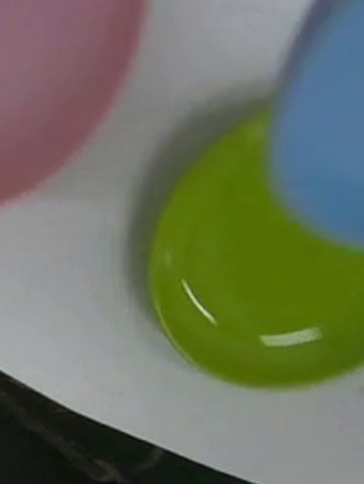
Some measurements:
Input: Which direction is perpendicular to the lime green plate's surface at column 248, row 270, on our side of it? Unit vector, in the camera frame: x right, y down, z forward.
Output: [0.46, 0.29, -0.84]
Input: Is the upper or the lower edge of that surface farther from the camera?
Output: the lower edge
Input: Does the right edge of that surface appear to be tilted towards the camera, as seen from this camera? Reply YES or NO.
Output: NO
